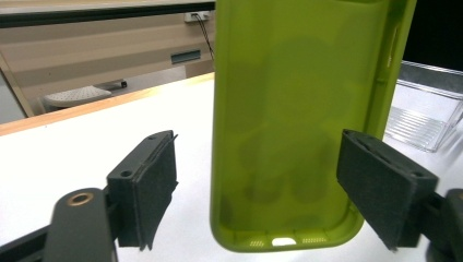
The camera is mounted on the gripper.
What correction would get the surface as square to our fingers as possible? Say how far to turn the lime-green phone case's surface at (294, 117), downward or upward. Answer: Turn it downward by 4°
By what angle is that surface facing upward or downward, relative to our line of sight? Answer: Downward by 11°
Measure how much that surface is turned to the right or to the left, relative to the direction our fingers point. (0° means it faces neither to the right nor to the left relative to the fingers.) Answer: To the right by 7°
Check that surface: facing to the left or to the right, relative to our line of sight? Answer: To the right
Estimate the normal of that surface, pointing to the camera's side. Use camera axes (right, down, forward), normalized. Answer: x=0.12, y=0.24, z=-0.96
